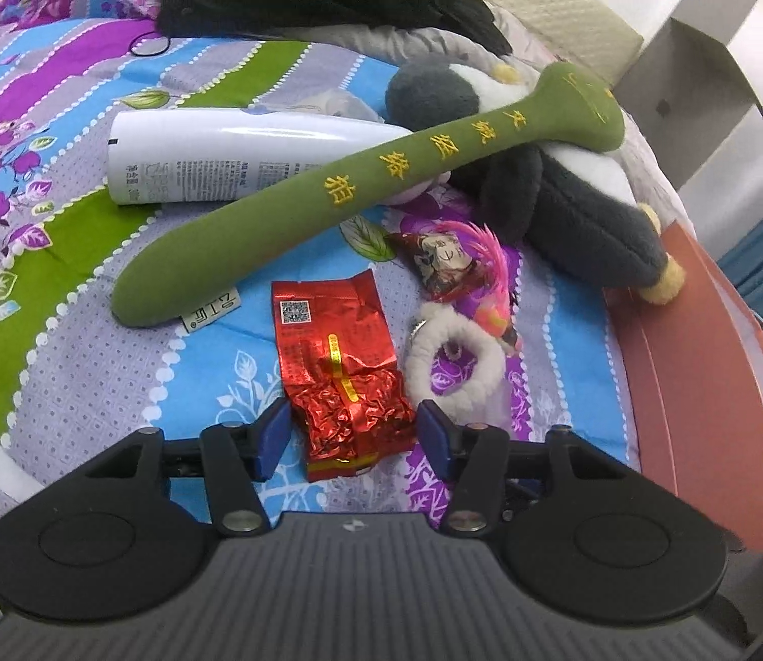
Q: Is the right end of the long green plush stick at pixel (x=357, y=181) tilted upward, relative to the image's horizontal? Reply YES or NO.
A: YES
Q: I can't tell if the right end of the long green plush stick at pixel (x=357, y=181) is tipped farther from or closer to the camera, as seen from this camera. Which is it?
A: Farther
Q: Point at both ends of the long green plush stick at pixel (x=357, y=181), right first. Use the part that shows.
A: (x=615, y=93) and (x=114, y=315)
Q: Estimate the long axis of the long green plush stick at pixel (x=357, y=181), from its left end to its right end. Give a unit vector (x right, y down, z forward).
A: [0.79, -0.51, 0.33]
